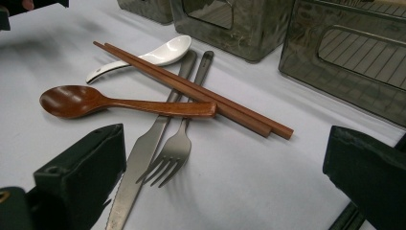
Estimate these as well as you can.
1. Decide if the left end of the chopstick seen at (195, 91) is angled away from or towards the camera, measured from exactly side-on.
Away
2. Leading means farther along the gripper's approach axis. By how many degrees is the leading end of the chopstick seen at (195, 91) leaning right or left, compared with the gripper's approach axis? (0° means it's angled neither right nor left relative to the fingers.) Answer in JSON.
{"direction": "left", "degrees": 54}
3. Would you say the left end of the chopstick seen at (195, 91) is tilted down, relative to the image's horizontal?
No
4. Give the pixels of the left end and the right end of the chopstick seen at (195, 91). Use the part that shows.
(94, 41) and (289, 139)
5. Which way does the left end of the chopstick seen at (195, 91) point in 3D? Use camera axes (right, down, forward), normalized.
[-0.78, -0.43, 0.45]
